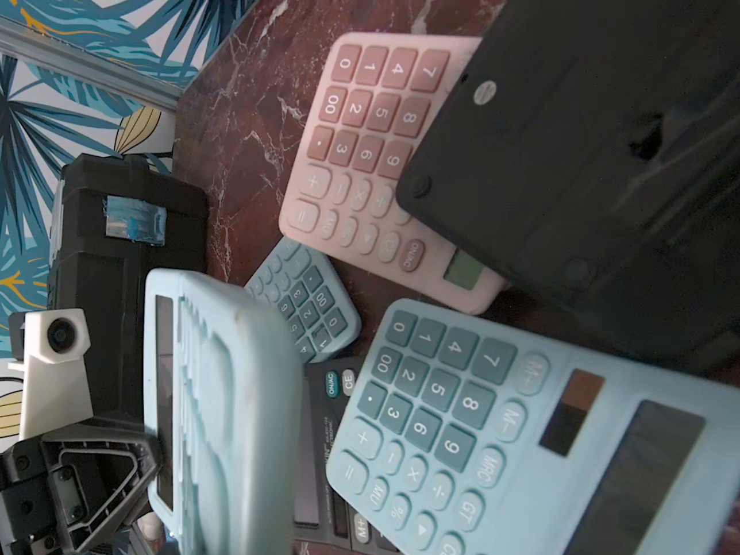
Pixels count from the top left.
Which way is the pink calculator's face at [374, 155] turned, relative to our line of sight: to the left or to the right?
To the left
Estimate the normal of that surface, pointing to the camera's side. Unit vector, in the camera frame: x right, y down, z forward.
x=-0.33, y=0.01, z=-0.94
